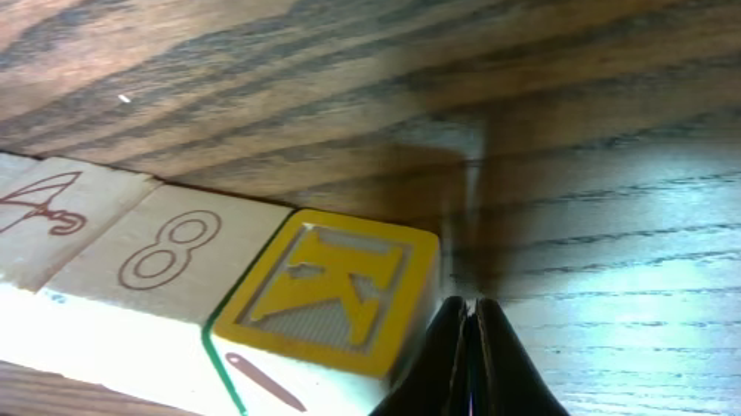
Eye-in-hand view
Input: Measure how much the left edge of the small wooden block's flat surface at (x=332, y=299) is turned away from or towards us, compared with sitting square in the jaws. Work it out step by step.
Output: Normal (right, down, forward): (-0.12, -0.68, -0.72)
Line between the fingertips: (0.98, 0.02, -0.20)
Result: 1 degree towards
